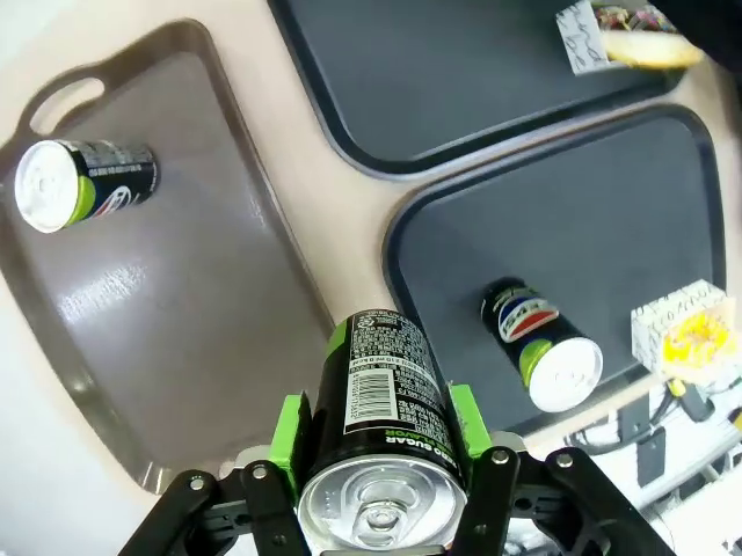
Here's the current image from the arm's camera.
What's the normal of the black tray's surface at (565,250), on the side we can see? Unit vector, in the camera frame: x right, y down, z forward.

[0.04, 0.33, -0.94]

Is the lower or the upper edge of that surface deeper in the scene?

the lower edge

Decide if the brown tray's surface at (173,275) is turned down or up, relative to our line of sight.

down

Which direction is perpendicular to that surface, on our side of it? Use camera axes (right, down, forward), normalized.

[0.04, 0.32, -0.95]

